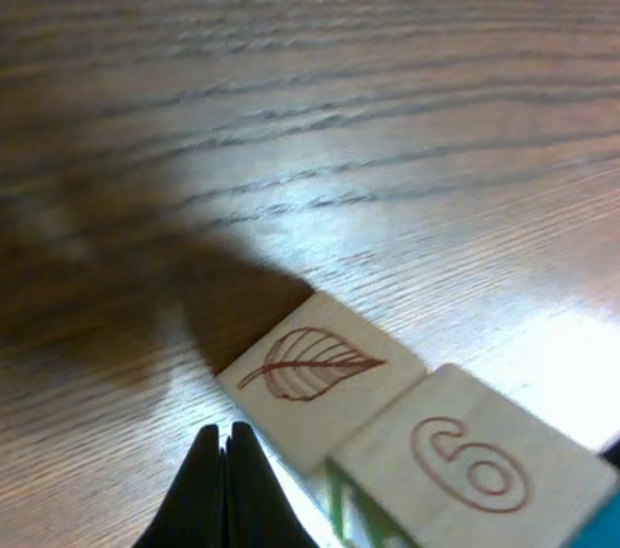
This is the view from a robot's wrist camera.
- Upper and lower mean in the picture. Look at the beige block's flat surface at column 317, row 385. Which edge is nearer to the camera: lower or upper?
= The lower edge.
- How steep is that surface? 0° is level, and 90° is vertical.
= 88°.
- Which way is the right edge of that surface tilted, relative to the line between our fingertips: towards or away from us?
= Towards us.
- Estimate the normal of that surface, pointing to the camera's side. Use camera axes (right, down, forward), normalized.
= [-0.24, -0.72, -0.66]
